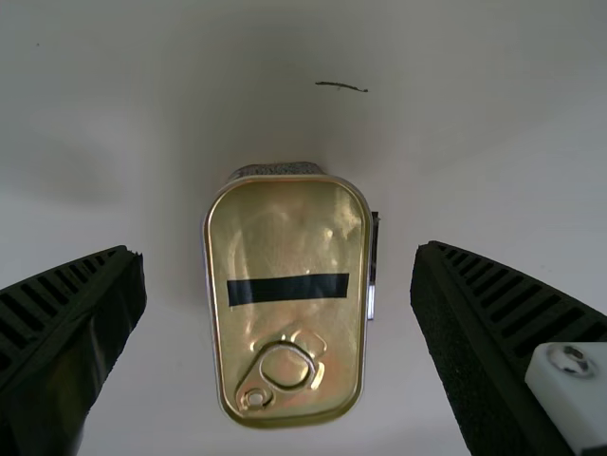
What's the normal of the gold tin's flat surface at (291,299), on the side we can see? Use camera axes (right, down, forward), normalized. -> x=0.14, y=0.28, z=-0.95
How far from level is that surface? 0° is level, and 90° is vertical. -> 1 degree.
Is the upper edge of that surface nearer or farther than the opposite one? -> Nearer.
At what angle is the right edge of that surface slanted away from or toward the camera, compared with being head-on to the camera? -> 7 degrees away from the camera.
